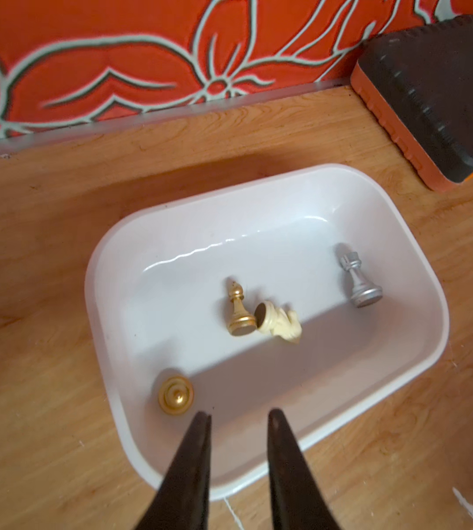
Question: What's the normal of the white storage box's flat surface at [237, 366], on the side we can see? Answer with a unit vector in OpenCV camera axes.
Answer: [0.23, -0.33, -0.92]

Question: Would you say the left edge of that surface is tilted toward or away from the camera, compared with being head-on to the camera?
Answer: Toward

